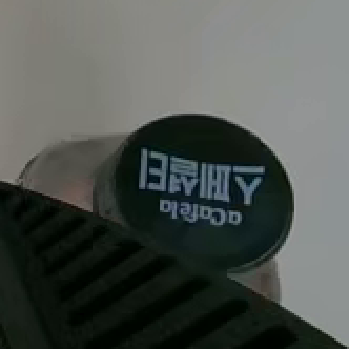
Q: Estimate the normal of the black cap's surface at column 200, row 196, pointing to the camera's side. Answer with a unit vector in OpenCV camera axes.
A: (0.31, -0.31, -0.90)
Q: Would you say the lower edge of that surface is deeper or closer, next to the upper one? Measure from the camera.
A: Closer.
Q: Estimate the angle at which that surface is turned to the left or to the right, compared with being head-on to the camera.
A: 20 deg right.
